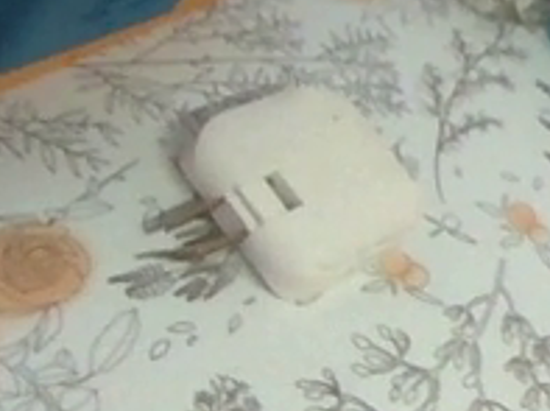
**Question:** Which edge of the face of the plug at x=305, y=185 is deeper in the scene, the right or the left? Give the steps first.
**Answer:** Normal (right, down, forward): (0.37, -0.50, -0.78)
Result: right

